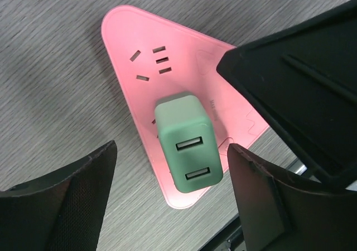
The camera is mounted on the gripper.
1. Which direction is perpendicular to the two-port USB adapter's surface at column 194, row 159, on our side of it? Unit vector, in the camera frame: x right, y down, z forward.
[0.10, 0.39, -0.92]
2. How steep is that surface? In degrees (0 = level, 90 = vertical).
14 degrees
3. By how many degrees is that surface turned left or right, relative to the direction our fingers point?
Right by 6 degrees
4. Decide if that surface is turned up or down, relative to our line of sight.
Down
